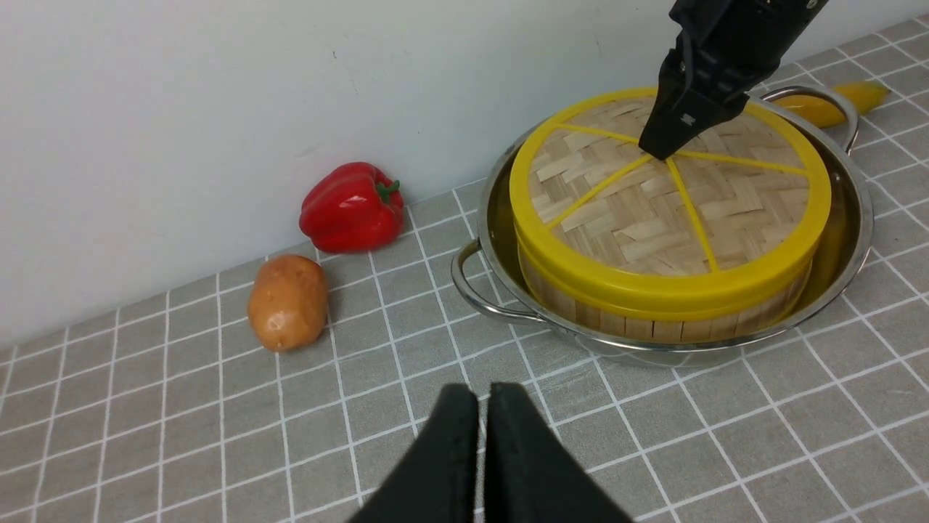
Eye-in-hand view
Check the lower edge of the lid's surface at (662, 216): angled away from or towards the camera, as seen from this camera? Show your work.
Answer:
Normal (right, down, forward): [-0.11, -0.61, -0.78]
Result: Towards
